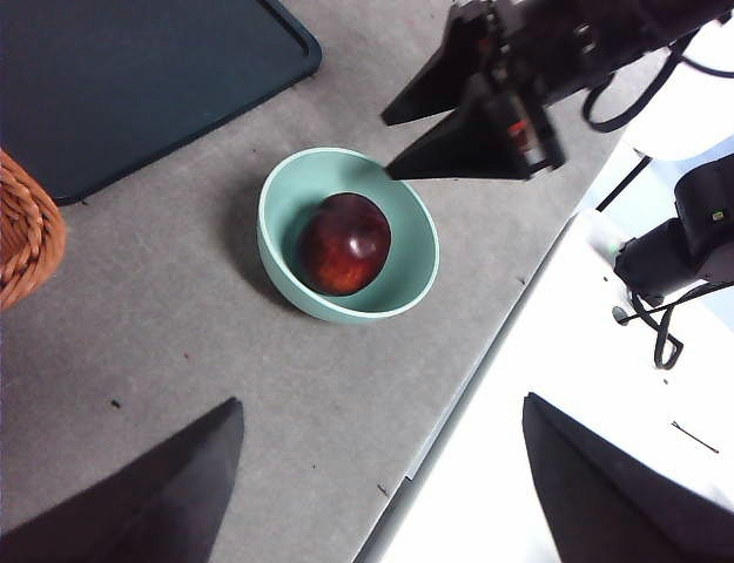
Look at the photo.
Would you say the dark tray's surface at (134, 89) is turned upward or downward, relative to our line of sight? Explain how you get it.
Normal (right, down, forward): (0.42, -0.42, -0.80)
Result: up

